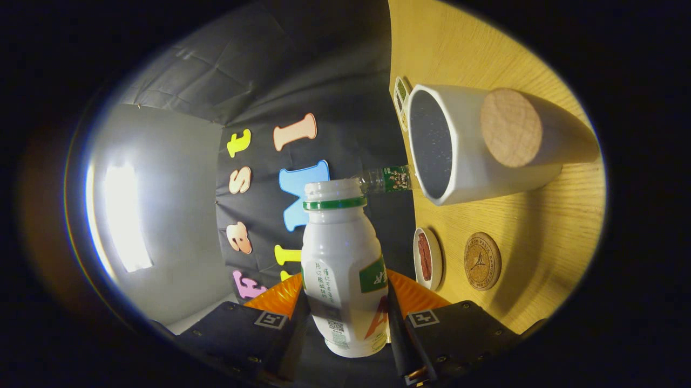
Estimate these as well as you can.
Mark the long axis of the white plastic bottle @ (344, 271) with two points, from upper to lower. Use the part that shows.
(328, 180) and (365, 356)
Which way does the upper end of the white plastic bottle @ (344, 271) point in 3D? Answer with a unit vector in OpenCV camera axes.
[-0.14, -0.98, 0.10]
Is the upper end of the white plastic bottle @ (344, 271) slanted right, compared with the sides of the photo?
no
